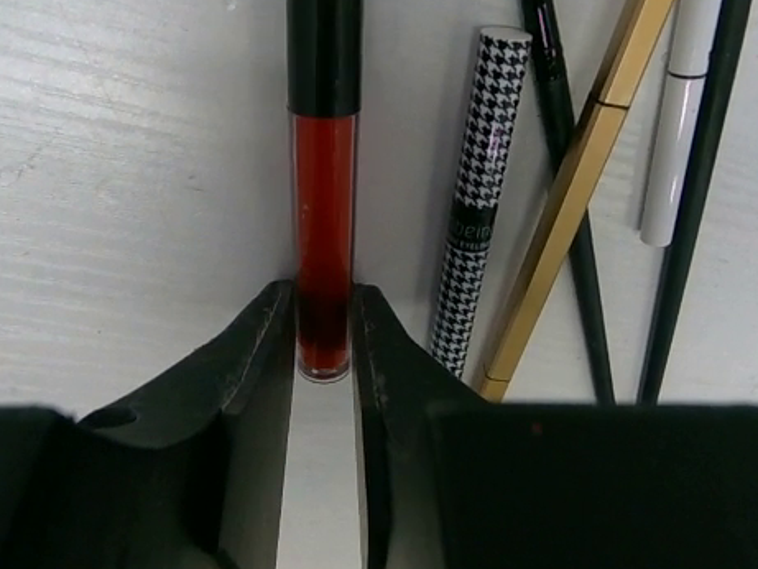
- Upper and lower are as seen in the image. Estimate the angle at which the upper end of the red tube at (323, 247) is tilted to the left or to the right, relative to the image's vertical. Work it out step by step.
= Ends: upper (323, 115); lower (323, 380)
Result: 0 degrees
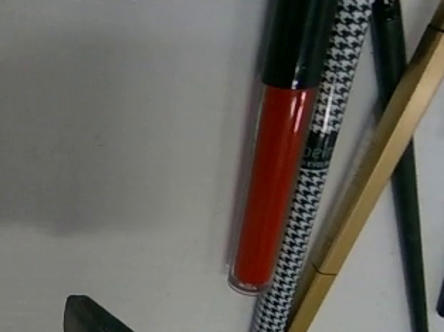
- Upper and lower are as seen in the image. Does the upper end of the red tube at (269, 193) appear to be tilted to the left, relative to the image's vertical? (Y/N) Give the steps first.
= Ends: upper (291, 86); lower (248, 294)
Result: N
